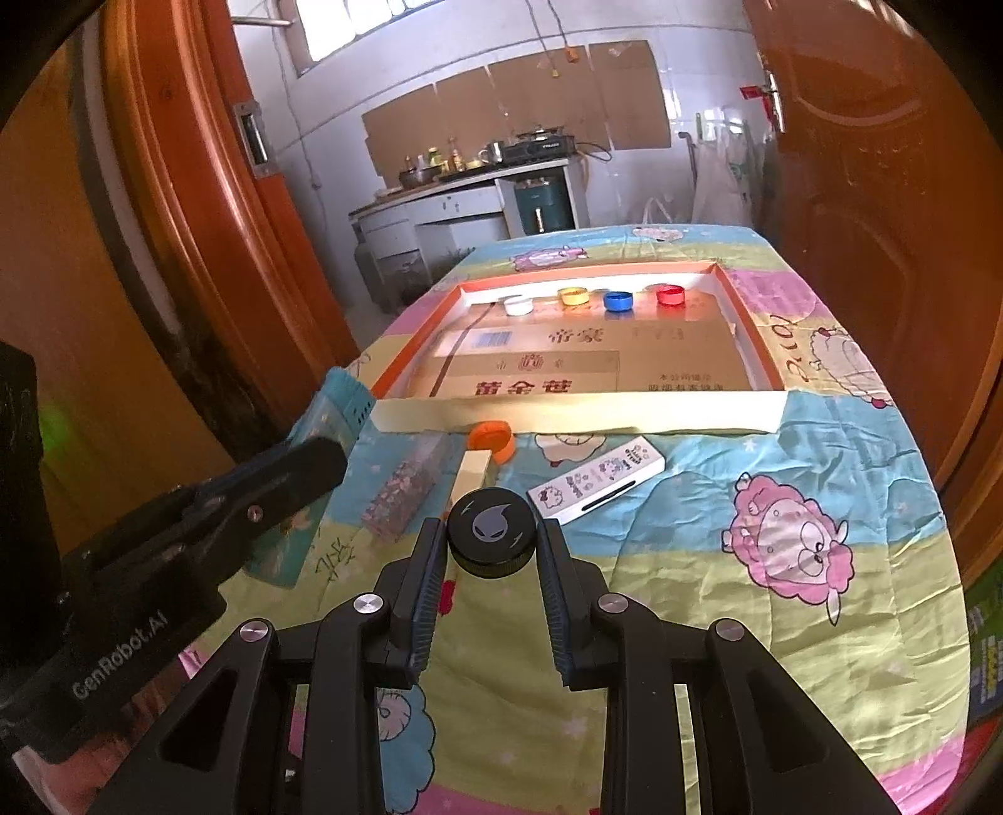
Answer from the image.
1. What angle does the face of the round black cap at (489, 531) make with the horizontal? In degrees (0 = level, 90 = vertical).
13°.
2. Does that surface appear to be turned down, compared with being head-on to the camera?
No.
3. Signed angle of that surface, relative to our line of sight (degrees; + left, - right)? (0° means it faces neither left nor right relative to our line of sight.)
11
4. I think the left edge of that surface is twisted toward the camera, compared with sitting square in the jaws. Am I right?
No.
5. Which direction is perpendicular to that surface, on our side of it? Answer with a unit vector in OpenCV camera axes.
x=-0.15, y=-0.64, z=-0.76
